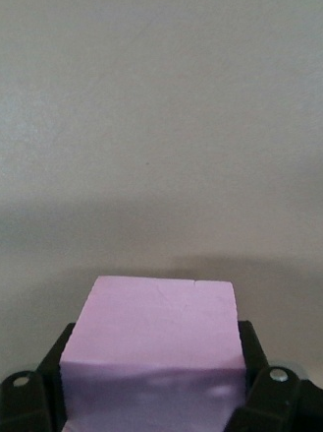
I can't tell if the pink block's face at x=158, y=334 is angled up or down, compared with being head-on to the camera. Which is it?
Up
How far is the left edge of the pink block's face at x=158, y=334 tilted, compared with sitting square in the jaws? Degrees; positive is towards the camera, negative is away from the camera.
2
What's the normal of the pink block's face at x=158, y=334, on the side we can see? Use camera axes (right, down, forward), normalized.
(0.01, -0.95, -0.30)
